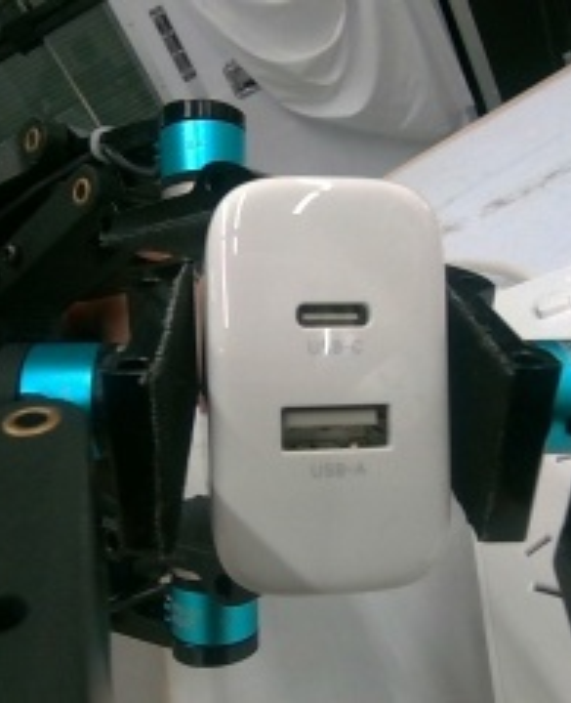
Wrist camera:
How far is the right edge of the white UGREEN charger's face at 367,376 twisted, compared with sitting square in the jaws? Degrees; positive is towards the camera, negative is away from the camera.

-6

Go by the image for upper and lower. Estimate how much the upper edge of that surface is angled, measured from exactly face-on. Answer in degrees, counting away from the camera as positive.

-2

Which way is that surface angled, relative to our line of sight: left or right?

right

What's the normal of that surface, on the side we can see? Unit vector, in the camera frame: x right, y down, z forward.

[0.15, 0.00, -0.99]

